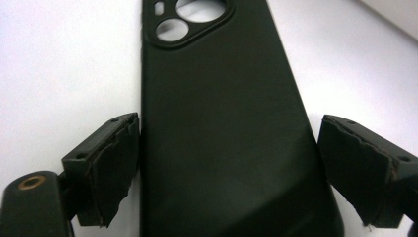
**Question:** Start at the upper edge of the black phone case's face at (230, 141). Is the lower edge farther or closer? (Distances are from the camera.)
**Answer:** closer

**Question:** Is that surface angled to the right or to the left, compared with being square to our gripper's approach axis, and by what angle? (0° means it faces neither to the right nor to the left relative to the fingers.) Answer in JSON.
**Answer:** {"direction": "none", "degrees": 0}

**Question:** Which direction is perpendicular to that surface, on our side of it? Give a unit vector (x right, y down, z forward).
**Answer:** (-0.01, -0.41, -0.91)

